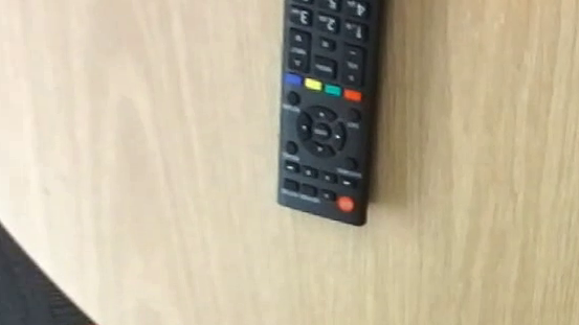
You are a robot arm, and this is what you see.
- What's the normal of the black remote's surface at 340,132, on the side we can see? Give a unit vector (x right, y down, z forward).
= (-0.51, 0.17, -0.84)
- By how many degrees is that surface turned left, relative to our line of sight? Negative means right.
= 28
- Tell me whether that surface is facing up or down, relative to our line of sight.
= down
